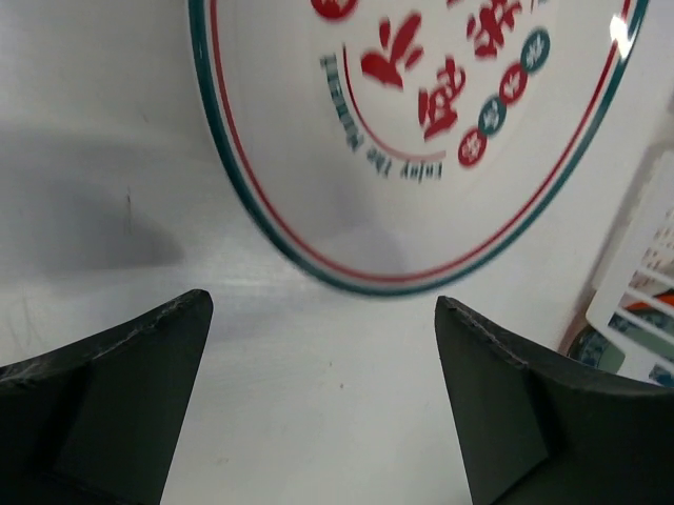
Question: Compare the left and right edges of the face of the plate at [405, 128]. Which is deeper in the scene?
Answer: The right edge.

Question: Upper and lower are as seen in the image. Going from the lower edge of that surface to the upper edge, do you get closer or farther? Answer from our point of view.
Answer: Closer.

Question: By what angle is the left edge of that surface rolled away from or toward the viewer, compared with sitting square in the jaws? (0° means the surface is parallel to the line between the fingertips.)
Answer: 31 deg toward the viewer.

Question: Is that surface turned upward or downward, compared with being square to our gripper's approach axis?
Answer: Upward.

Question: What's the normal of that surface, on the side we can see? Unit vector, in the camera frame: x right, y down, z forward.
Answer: (0.50, 0.44, -0.74)

